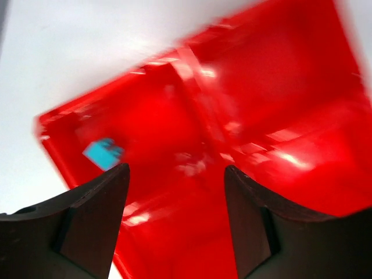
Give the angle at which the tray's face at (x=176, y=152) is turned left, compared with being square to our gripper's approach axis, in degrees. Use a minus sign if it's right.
-1
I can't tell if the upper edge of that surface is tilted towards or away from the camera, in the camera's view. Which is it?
towards the camera
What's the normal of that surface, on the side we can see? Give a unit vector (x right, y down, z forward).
x=0.02, y=0.15, z=-0.99
